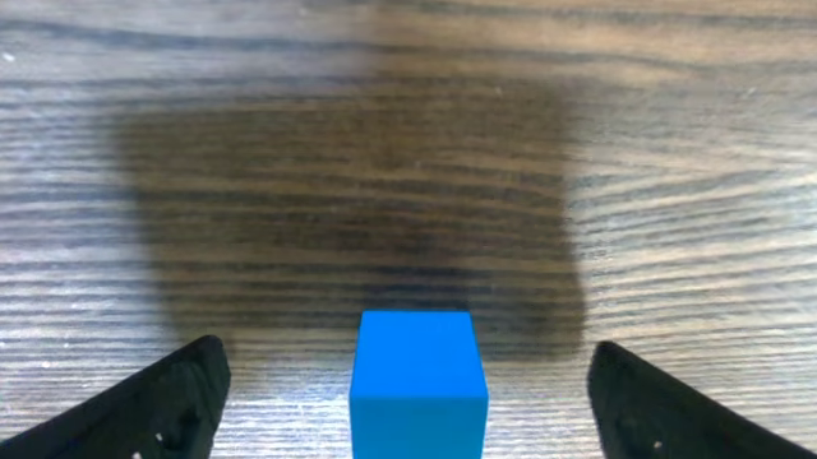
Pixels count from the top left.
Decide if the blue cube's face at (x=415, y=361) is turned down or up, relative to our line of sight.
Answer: Up.
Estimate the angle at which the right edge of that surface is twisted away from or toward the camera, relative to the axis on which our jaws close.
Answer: 0°.
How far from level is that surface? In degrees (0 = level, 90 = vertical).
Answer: 88°.
